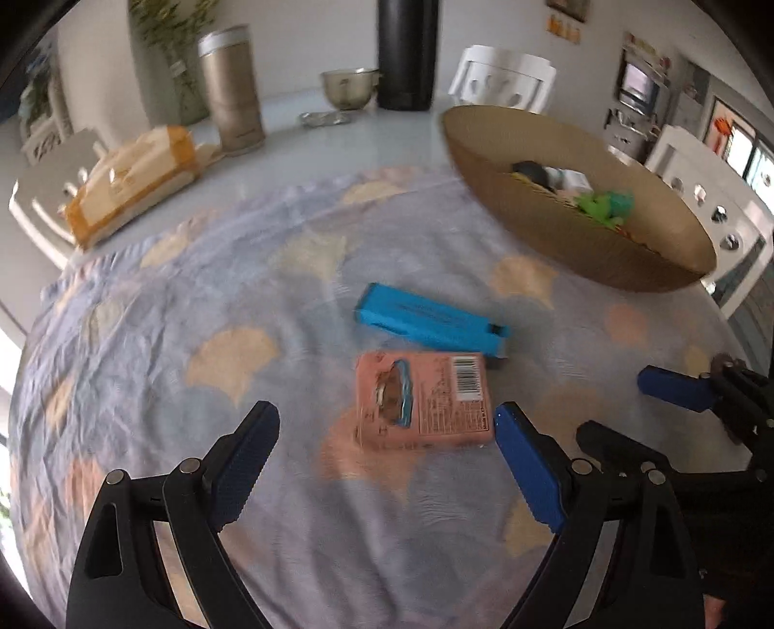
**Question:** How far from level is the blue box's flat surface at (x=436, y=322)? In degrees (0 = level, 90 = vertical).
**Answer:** 1 degree

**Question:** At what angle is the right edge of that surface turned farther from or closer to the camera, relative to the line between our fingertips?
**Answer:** Closer to the camera by 1 degree

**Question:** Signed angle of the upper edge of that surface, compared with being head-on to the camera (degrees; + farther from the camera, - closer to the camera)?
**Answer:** 36

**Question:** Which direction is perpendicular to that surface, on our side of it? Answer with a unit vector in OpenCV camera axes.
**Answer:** (0.01, -0.60, -0.80)

